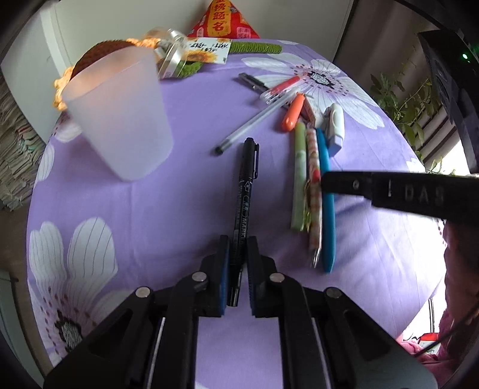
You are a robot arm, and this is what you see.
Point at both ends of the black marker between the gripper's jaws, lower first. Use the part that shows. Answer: column 230, row 306 and column 252, row 137
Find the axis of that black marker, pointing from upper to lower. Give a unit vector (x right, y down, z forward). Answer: x=-0.13, y=0.91, z=-0.40
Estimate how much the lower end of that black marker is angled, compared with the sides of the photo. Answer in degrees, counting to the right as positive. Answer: -7
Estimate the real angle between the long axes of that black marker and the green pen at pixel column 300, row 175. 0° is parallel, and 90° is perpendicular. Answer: 5°
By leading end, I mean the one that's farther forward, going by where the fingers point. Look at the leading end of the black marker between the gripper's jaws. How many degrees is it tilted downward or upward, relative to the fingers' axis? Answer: 51° upward
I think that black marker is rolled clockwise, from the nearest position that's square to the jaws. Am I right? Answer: yep
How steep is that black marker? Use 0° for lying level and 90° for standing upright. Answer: 2°
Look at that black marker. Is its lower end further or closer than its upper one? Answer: closer
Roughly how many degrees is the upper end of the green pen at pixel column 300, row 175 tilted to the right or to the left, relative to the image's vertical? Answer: 2° to the right
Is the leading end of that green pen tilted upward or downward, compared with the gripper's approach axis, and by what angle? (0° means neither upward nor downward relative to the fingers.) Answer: 49° upward
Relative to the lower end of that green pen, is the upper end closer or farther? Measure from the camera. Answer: farther
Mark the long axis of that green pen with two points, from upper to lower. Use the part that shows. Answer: column 300, row 119 and column 297, row 230
